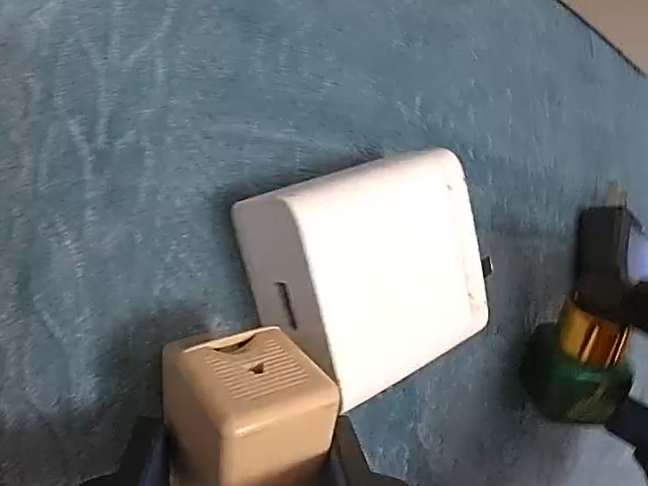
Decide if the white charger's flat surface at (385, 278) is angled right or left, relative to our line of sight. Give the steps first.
Normal (right, down, forward): x=0.58, y=-0.01, z=-0.81
Result: Right

